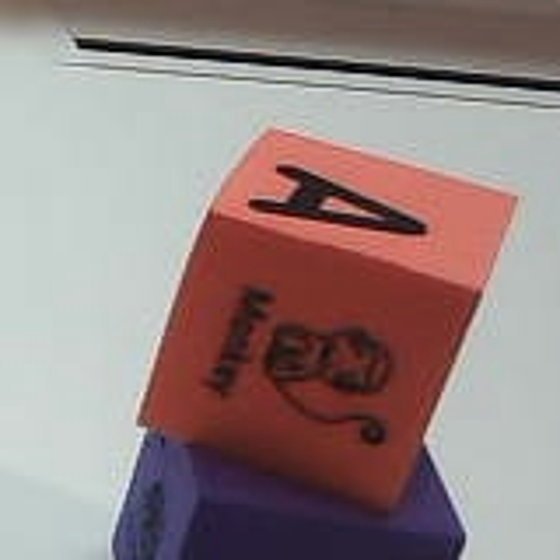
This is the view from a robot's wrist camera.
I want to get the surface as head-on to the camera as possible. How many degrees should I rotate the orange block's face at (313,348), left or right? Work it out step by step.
Normal (right, down, forward): x=-0.22, y=0.37, z=-0.90
Result: turn it 13° right
